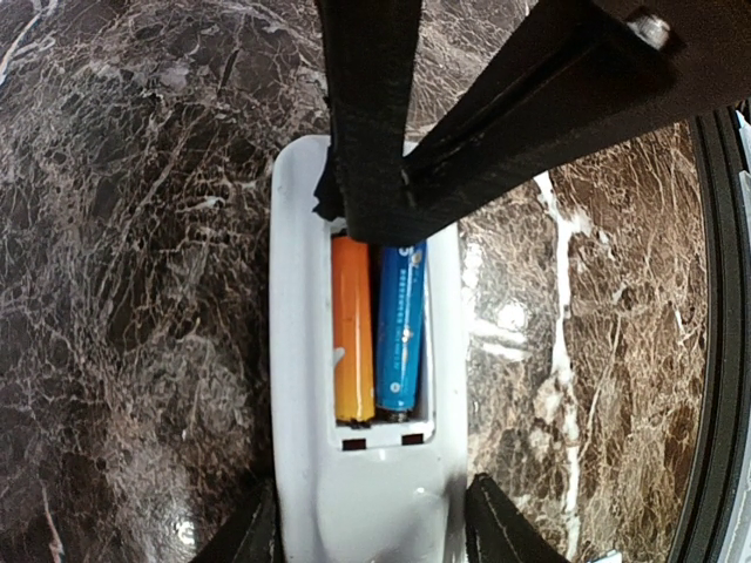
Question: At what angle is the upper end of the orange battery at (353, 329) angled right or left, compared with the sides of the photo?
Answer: left by 2 degrees

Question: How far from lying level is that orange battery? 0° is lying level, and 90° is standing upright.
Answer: 0 degrees

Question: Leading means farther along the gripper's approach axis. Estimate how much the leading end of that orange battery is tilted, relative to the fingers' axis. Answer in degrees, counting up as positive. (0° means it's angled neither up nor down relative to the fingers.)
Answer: 55

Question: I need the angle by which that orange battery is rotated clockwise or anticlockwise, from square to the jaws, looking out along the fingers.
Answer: anticlockwise by 1 degree

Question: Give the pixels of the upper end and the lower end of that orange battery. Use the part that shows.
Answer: (350, 237) and (356, 422)

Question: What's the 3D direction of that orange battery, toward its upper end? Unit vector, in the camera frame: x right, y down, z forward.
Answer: [-0.04, -0.98, 0.19]

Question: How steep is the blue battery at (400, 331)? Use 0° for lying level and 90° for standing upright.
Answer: 4 degrees

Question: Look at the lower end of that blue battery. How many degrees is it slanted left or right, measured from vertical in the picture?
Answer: left by 3 degrees

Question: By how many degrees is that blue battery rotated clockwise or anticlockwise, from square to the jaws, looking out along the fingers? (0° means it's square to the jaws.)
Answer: clockwise by 5 degrees

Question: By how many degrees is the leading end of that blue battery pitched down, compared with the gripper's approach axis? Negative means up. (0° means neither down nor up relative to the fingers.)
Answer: -58

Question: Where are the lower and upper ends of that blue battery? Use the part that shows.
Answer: (395, 420) and (403, 242)

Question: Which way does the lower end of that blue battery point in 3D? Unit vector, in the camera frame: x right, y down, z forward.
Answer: [-0.05, 0.99, -0.14]

